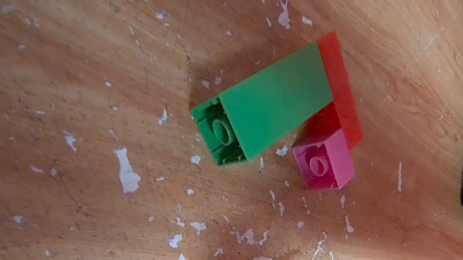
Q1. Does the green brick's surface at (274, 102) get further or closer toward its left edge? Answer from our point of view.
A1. Closer

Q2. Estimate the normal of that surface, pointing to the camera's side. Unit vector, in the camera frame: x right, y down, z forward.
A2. [0.54, -0.18, -0.82]

